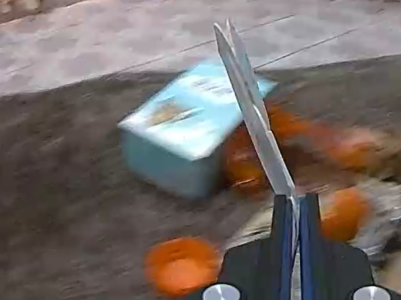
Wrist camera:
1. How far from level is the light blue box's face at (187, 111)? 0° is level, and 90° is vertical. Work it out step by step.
Normal (right, down, forward): x=0.00, y=-0.72, z=-0.69
Up: x=-0.03, y=-0.79, z=-0.61
Result: 7°
